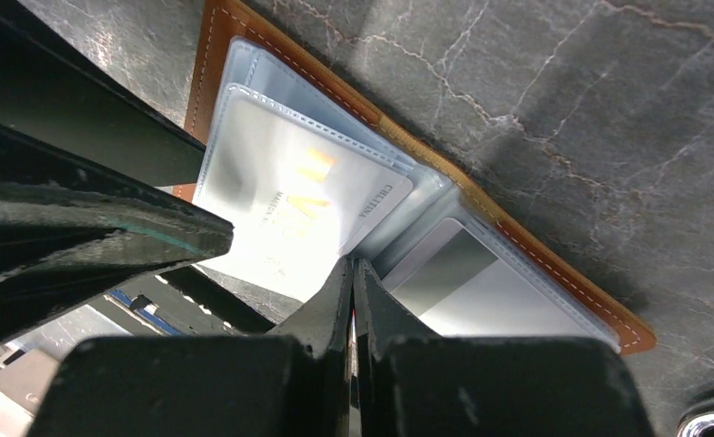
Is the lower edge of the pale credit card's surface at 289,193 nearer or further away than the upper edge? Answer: further away
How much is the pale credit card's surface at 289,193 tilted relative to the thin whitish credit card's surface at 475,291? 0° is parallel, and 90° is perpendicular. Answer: 12 deg
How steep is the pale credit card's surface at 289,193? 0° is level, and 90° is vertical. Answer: 15 deg
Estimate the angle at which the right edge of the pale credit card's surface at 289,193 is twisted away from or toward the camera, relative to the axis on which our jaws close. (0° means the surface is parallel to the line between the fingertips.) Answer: 10 deg toward the camera
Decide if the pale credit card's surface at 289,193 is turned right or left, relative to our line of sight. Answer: left
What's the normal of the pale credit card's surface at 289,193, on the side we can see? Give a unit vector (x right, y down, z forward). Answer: x=-0.18, y=0.72, z=-0.67
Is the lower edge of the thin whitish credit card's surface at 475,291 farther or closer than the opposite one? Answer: farther
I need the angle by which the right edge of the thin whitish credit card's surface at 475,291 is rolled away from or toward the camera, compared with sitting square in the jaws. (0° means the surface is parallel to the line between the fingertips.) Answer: 20 deg toward the camera
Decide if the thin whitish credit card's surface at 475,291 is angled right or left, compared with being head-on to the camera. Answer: left
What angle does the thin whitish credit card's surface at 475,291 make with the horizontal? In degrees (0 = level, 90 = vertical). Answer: 4 deg
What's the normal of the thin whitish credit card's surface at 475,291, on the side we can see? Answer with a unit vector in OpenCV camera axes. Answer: x=-0.34, y=0.60, z=-0.72
